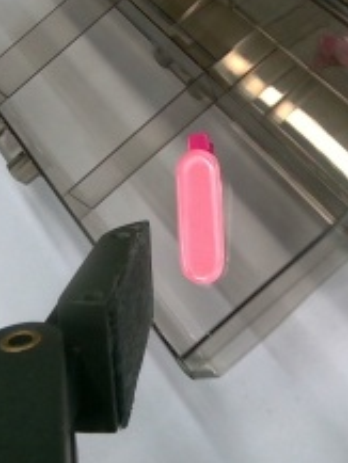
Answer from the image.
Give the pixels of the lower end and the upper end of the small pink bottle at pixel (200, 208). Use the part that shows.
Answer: (203, 283) and (197, 133)
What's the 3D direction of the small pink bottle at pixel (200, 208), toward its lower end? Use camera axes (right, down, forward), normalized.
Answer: (0.03, 0.99, -0.10)
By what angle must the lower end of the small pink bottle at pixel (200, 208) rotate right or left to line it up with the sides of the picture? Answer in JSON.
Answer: {"turn": "left", "degrees": 2}
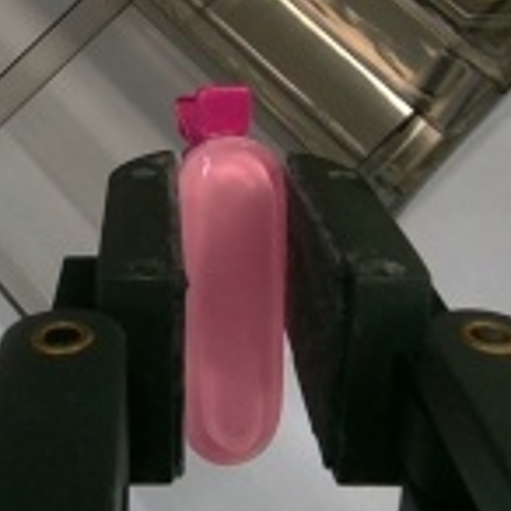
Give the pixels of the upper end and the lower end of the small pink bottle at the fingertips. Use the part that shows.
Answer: (237, 89) and (233, 464)
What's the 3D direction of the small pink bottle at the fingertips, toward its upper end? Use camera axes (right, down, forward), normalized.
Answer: (0.02, -0.99, -0.15)
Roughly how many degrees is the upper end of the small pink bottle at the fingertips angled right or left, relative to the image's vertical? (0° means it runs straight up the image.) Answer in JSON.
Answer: {"direction": "right", "degrees": 1}
